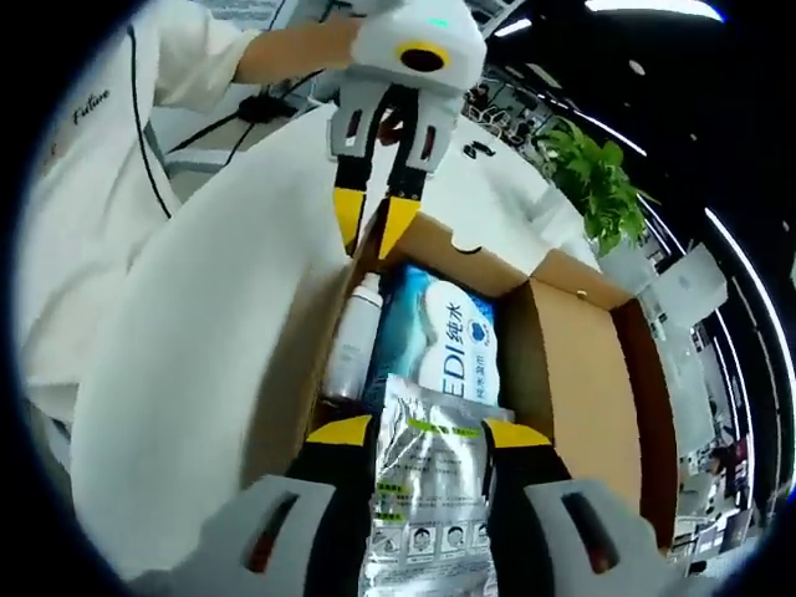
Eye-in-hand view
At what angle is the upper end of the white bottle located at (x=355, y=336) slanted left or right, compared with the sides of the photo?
15° right

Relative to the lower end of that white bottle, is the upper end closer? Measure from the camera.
no

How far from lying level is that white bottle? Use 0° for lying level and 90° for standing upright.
1°

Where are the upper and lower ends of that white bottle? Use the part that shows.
(x=373, y=273) and (x=339, y=400)

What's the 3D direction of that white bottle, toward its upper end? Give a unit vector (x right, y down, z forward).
[0.14, -0.75, 0.65]

